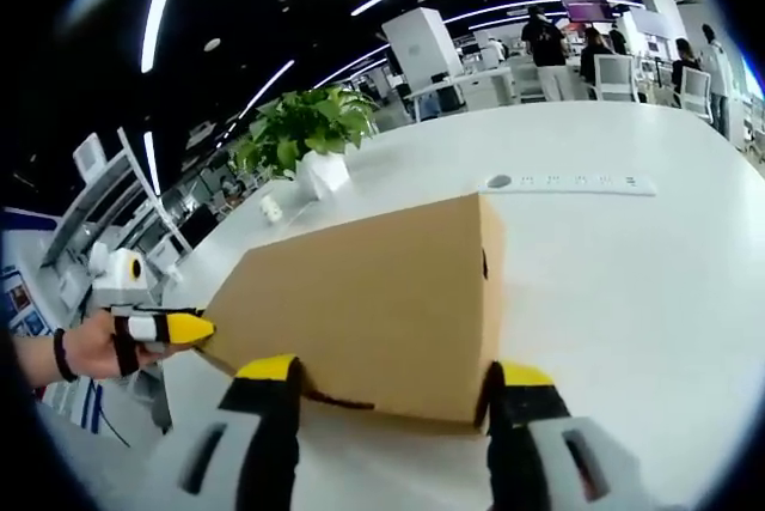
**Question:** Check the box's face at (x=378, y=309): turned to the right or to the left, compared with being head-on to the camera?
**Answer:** to the left

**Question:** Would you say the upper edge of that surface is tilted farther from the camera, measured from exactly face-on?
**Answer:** yes

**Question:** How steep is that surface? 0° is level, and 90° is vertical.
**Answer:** 2 degrees

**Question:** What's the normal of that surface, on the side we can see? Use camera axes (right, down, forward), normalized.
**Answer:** [-0.42, -0.69, -0.59]

